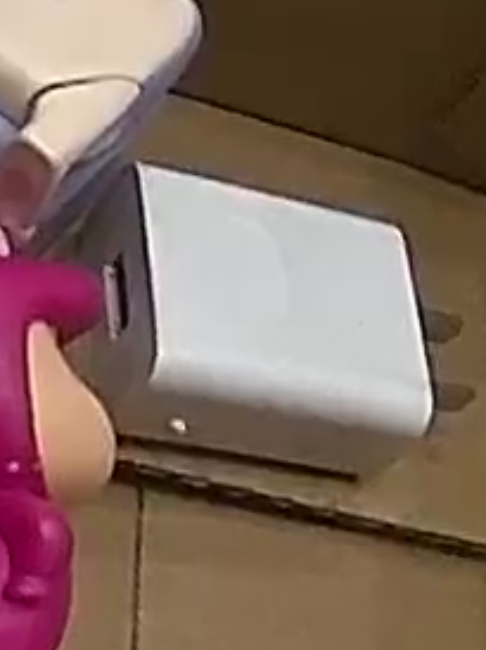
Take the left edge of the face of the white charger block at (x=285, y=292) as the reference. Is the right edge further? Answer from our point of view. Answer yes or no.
Yes

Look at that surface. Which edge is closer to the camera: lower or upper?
Lower

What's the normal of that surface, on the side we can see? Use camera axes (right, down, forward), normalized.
x=0.48, y=-0.49, z=-0.73

